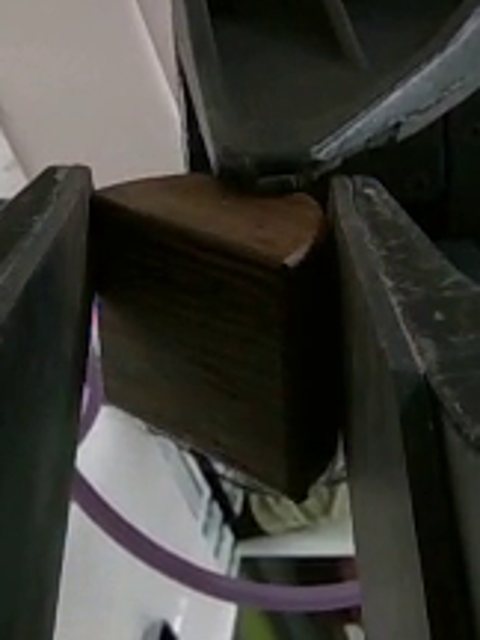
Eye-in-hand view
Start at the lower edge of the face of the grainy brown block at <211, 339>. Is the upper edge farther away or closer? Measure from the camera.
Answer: closer
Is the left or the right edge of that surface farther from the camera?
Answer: left
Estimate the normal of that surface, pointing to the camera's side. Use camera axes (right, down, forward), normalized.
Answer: (-0.64, 0.35, -0.68)
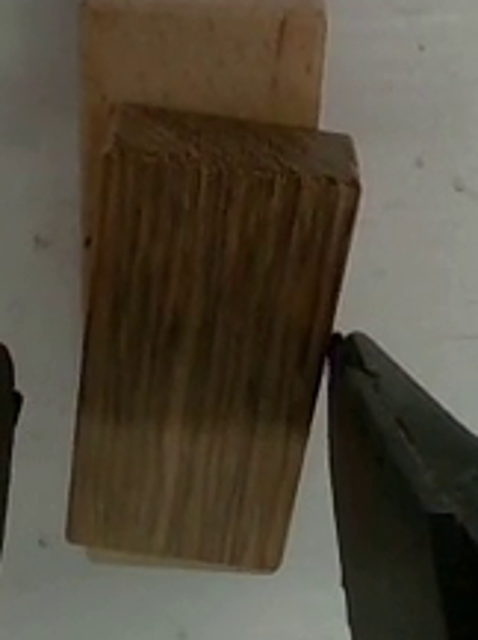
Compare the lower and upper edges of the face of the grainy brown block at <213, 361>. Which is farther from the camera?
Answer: lower
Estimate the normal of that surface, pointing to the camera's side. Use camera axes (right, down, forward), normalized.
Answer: (-0.02, 0.50, -0.86)
